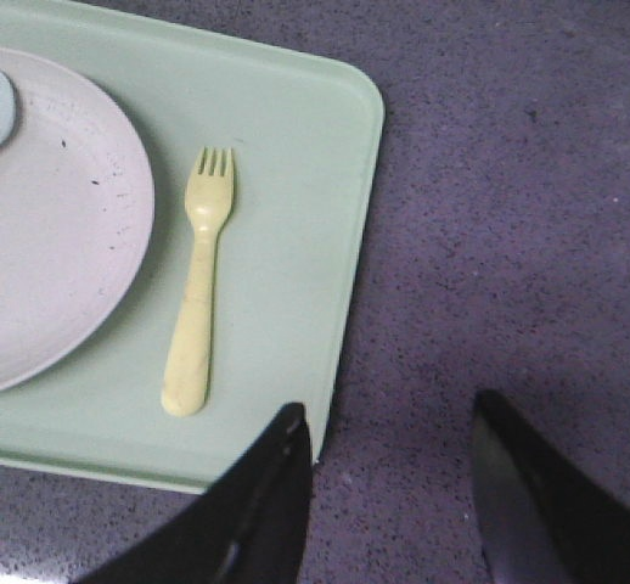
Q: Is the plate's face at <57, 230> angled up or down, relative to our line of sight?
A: up
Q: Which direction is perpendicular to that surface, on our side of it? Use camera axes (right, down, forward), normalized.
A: (0.01, -0.25, -0.97)
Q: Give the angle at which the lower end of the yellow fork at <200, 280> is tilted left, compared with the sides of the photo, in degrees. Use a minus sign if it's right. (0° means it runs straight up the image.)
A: 7
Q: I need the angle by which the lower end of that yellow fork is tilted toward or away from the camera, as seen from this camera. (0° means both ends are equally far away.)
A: 18 degrees toward
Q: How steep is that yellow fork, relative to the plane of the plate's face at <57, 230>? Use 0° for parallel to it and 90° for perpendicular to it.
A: 2 degrees
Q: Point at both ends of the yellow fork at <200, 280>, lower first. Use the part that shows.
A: <183, 415> and <215, 147>
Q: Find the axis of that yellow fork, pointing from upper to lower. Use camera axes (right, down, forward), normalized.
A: (-0.05, 0.96, -0.29)
